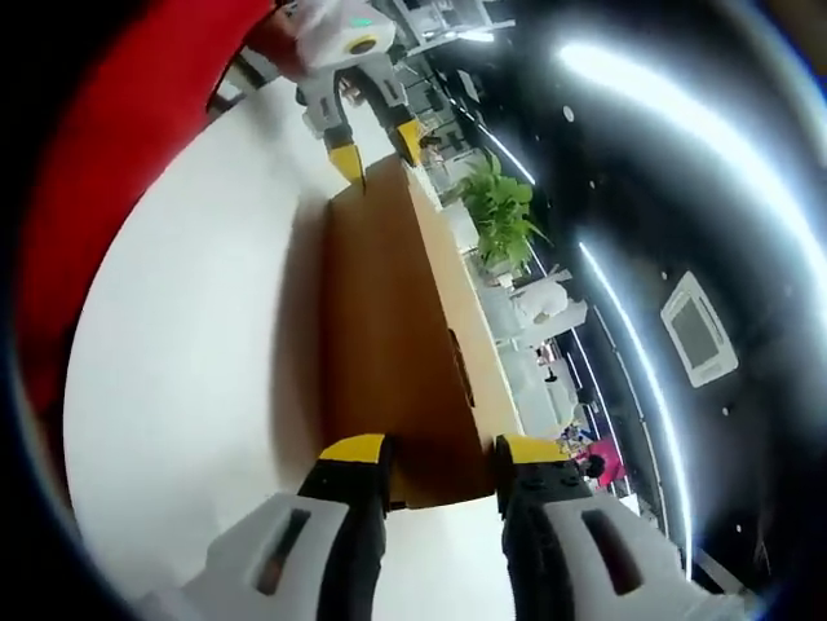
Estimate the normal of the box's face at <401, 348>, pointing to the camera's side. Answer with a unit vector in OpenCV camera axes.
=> x=-0.52, y=-0.40, z=-0.76
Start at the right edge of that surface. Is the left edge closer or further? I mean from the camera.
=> further
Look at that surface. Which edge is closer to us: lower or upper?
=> lower
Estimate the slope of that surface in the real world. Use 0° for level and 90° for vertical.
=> 87°
